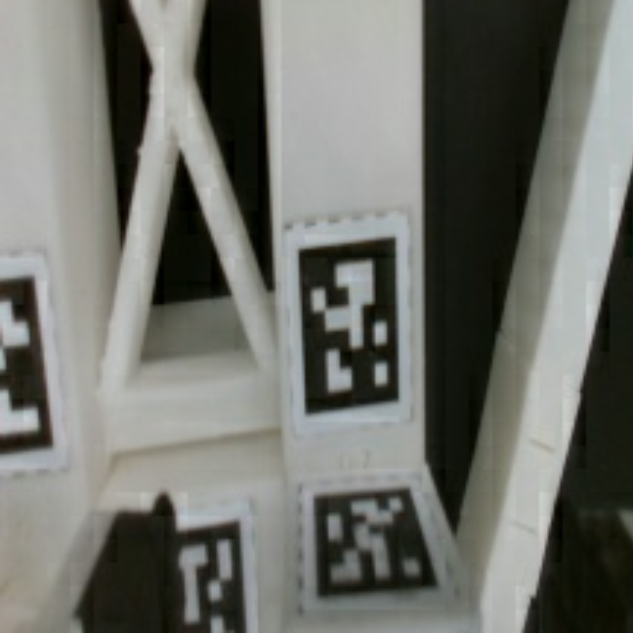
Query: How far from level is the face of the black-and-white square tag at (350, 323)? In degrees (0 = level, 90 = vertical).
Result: 5 deg
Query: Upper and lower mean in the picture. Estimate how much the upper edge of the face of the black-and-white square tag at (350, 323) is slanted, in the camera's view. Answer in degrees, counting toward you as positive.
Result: 12
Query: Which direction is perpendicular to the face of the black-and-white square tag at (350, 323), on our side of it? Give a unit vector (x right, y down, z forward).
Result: x=0.01, y=0.19, z=-0.98
